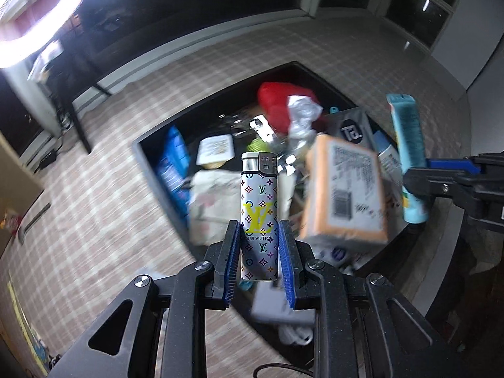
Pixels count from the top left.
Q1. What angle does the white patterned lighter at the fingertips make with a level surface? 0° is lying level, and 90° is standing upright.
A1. 16°

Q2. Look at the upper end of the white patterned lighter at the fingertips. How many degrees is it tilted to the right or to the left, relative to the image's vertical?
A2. Right by 1°

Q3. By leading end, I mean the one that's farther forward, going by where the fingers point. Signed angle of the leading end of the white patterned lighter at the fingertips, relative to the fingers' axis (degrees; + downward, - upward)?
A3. -65

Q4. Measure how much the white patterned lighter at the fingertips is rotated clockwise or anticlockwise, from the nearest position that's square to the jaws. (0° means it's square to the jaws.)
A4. Clockwise by 1°

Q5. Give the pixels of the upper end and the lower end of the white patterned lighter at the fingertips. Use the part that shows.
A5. [260, 152] and [258, 280]

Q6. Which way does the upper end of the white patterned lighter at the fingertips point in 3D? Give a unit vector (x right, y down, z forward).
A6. [0.02, -1.00, 0.09]

